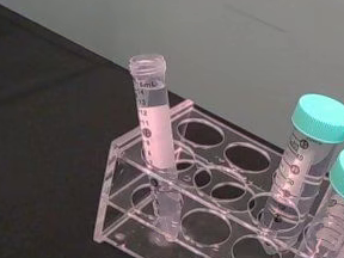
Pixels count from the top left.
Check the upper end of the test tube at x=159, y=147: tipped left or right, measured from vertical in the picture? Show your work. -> Ends: upper x=146, y=54; lower x=173, y=240
Result: left
